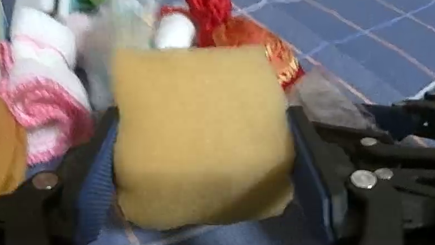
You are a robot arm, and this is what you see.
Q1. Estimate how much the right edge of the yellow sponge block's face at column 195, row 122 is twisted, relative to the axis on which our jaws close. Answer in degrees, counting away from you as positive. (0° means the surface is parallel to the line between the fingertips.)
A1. 3

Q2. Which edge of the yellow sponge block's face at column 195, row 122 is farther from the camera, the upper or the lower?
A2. Upper.

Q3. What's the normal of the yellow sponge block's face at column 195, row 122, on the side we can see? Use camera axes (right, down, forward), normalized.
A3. (0.10, -0.54, -0.83)

